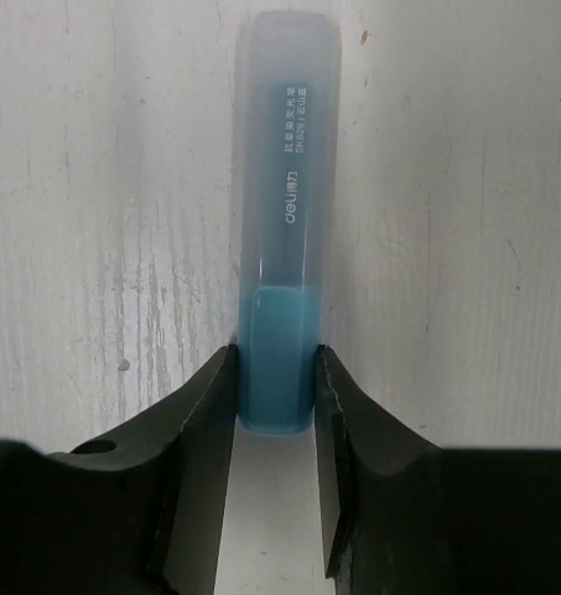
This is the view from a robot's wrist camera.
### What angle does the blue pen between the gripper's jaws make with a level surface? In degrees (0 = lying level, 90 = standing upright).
5°.

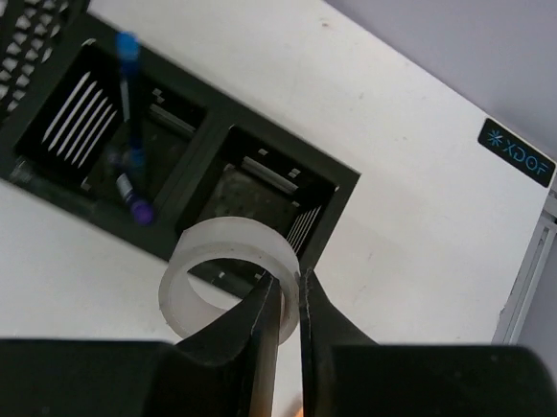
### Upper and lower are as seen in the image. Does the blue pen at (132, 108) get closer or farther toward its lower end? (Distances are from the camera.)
Farther.

